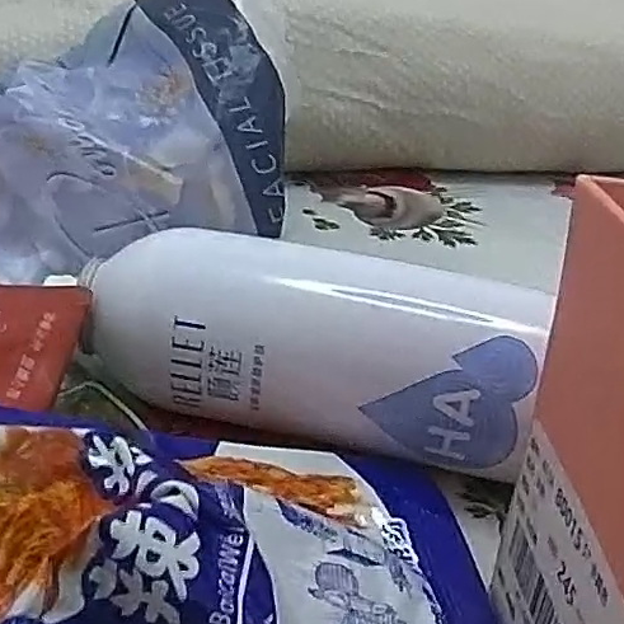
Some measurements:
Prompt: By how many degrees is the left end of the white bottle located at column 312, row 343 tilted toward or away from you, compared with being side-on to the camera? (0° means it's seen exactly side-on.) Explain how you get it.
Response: Ends: left column 79, row 304; right column 540, row 392
Axis, right to left (right, down, forward): [-0.98, -0.16, 0.11]
Result: 7° away from me

